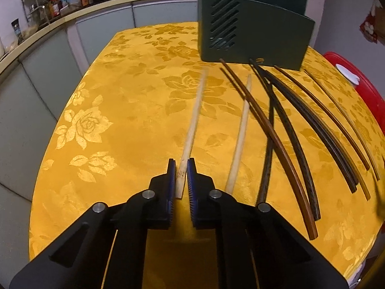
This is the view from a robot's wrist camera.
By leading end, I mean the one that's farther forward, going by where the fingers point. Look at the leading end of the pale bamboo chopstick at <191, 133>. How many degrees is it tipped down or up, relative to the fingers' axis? 36° up
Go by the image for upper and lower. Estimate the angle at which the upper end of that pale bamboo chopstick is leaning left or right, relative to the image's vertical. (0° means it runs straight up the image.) 13° right
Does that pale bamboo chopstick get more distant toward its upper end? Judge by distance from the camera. Yes
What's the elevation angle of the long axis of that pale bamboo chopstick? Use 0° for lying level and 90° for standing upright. 0°
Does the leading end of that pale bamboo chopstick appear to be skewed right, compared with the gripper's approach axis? Yes
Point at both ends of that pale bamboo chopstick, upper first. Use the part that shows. <205, 69> and <175, 197>
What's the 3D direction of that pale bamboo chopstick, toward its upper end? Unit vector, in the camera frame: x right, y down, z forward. x=0.18, y=-0.83, z=0.54
